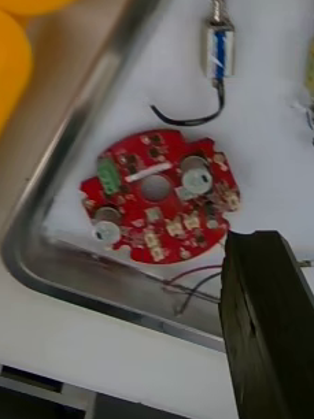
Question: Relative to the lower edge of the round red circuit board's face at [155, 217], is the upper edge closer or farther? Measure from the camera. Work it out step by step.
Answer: Normal (right, down, forward): [0.03, 0.56, -0.83]
Result: closer

